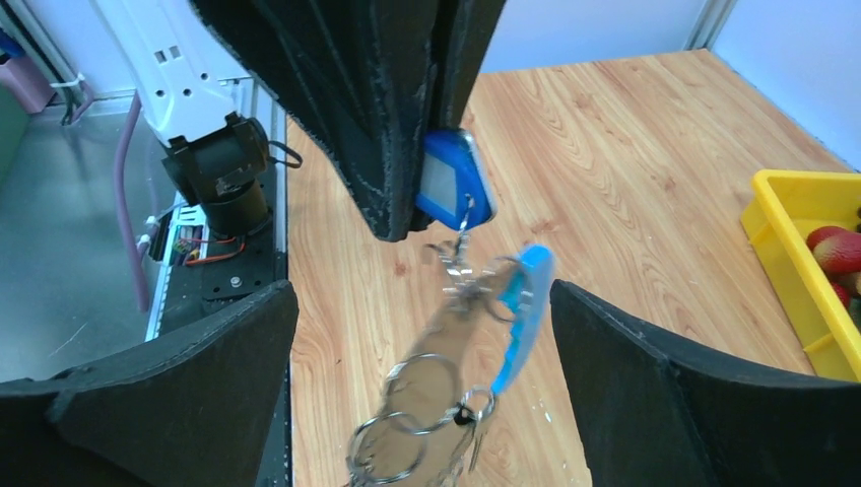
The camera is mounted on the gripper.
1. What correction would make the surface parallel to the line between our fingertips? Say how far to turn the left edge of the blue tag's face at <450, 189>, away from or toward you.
turn it toward me by 45°
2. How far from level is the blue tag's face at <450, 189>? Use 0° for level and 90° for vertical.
84°
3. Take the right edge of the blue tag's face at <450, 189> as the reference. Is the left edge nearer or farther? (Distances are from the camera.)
farther
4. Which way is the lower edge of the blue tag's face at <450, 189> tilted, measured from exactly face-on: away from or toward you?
away from me
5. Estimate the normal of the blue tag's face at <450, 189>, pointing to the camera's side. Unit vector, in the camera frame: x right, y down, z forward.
(-0.71, 0.48, -0.52)
